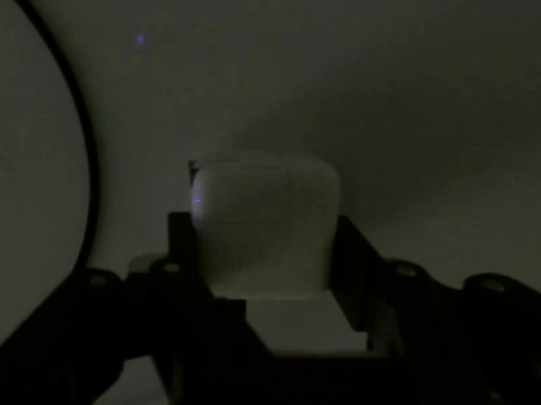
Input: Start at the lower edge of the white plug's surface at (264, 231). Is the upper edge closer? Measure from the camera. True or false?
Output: true
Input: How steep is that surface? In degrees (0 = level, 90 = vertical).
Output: 6 deg
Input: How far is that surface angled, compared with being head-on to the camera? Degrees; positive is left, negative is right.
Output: -9
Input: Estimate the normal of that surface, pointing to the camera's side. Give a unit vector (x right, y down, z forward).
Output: x=0.17, y=0.21, z=-0.96
